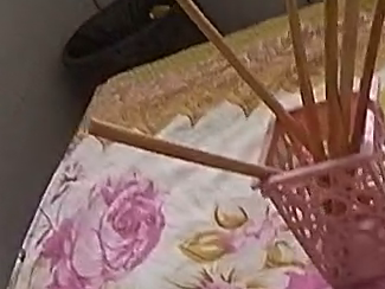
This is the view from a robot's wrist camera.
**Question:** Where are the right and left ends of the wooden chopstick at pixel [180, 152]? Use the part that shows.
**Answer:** [274, 175] and [87, 126]

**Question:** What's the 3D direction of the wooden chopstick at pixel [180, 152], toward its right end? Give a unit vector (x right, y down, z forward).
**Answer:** [0.84, 0.21, 0.49]

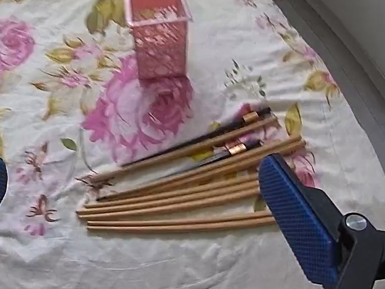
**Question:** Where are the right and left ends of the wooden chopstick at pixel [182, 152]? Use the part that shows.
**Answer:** [275, 118] and [87, 180]

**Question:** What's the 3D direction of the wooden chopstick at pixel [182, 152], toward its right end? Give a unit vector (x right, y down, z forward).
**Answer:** [0.93, -0.31, 0.23]

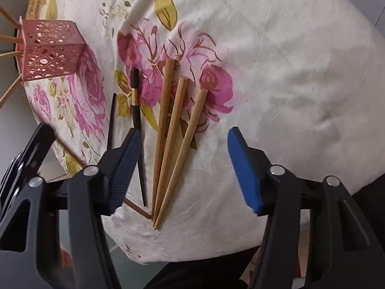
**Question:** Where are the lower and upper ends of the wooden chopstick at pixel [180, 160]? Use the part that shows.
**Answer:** [155, 229] and [204, 89]

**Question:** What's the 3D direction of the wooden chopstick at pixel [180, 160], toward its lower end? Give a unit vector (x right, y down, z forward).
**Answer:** [-0.27, 0.78, 0.56]

